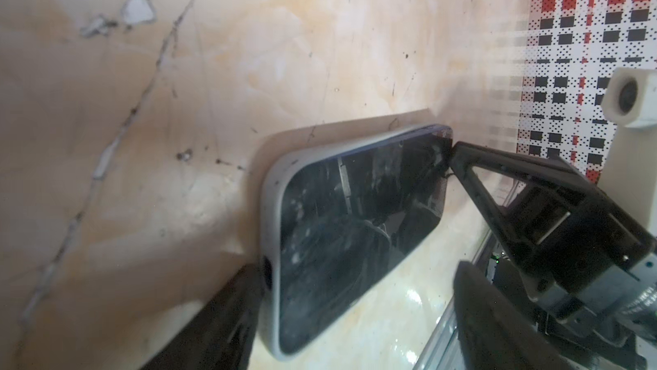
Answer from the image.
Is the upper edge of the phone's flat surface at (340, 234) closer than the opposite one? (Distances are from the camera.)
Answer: yep
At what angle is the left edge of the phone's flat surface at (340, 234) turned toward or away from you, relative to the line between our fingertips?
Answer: toward me by 49 degrees
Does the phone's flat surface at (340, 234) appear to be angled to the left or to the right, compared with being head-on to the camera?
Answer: to the right
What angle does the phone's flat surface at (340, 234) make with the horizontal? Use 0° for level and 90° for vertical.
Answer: 2 degrees
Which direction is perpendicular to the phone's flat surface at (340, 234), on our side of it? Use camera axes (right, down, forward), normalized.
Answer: x=0.70, y=0.25, z=-0.67
